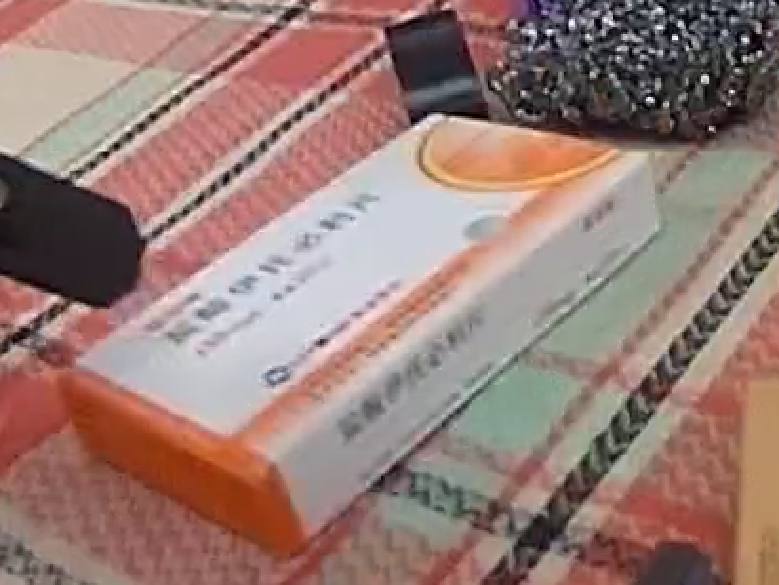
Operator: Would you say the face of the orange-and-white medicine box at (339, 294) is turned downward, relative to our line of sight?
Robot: Nope.
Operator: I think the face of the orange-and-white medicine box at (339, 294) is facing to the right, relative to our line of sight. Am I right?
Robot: Nope.
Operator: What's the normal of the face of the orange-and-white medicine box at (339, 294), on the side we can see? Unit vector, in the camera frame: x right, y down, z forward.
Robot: x=-0.25, y=-0.82, z=-0.52
